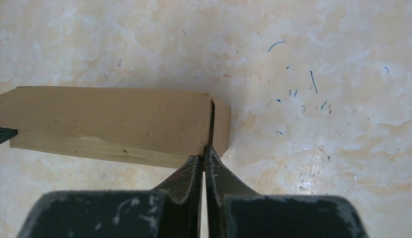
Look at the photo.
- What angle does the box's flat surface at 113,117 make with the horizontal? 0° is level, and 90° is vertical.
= 32 degrees
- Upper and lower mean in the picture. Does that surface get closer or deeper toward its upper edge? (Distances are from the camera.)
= deeper
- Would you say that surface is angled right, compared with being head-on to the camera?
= no
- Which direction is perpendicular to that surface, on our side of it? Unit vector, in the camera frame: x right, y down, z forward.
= [-0.13, -0.53, -0.84]
